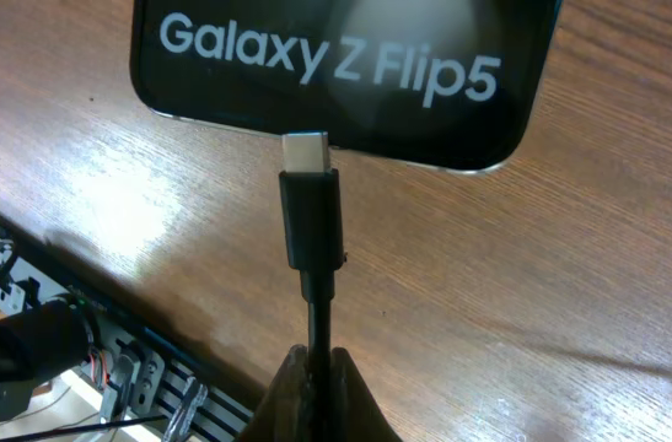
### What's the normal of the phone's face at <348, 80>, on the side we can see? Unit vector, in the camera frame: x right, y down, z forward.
[-0.18, 0.14, -0.98]

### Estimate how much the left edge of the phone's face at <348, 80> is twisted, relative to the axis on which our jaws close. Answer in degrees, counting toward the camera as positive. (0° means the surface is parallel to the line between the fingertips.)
-11

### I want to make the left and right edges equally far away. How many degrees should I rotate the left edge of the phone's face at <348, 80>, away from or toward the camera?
turn it toward the camera by 9 degrees

